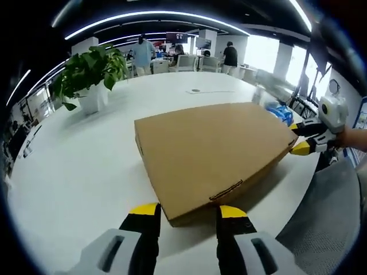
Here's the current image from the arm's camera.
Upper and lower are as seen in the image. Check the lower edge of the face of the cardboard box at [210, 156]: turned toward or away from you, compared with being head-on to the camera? toward
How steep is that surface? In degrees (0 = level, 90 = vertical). 1 degree
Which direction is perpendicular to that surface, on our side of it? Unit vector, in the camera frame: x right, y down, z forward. [0.02, -0.75, -0.66]
